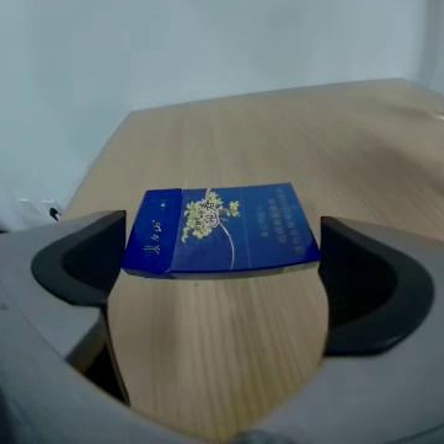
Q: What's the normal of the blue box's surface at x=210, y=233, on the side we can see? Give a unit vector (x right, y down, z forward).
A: (-0.05, -0.56, -0.83)
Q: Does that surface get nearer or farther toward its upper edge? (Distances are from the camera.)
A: farther
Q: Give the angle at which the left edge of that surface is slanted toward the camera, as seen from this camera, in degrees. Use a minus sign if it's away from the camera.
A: -6
